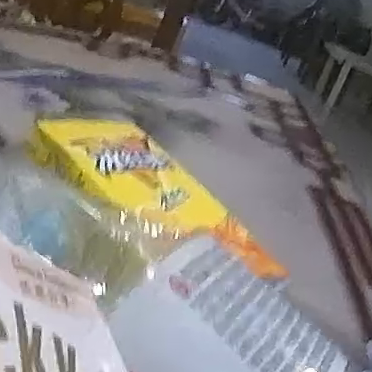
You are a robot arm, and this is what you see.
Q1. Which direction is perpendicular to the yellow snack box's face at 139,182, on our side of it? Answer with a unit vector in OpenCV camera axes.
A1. [0.33, -0.84, -0.42]

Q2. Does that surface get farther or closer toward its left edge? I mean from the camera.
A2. closer

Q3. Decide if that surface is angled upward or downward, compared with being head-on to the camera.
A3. upward

